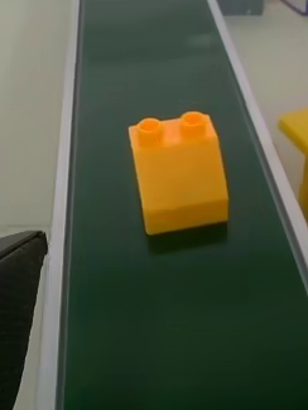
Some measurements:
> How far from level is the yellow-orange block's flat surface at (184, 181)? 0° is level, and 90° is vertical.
58 deg
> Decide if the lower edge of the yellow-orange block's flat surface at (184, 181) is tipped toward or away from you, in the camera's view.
away
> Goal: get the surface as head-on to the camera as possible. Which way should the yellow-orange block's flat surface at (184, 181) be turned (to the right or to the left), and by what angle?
turn it left by 5 deg
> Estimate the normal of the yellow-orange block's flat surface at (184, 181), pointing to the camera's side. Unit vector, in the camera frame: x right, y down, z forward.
x=0.02, y=0.20, z=-0.98
